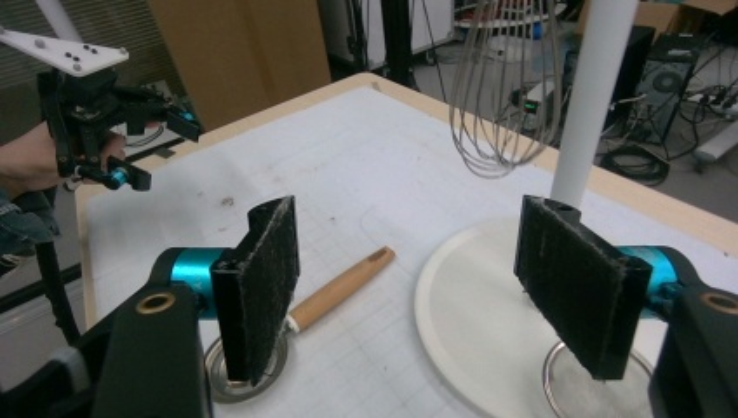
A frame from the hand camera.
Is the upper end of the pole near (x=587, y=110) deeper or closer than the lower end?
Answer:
Closer.
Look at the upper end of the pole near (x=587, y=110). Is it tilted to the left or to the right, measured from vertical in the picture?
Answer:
Right.
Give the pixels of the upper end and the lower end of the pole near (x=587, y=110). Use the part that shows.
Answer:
(x=614, y=0) and (x=564, y=204)
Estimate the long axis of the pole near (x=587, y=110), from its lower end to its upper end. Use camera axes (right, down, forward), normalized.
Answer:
[-0.12, -0.78, -0.61]
